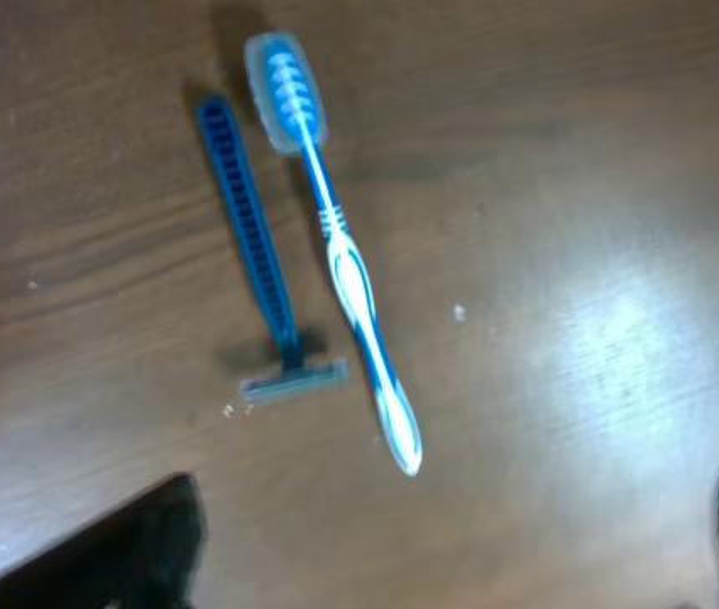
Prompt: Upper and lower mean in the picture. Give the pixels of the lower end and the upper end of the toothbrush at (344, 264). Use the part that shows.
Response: (417, 474) and (266, 33)

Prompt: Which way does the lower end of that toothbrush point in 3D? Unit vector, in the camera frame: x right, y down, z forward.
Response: [0.28, 0.82, 0.50]

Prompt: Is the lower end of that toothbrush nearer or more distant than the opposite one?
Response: more distant

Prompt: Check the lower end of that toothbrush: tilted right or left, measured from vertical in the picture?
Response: right

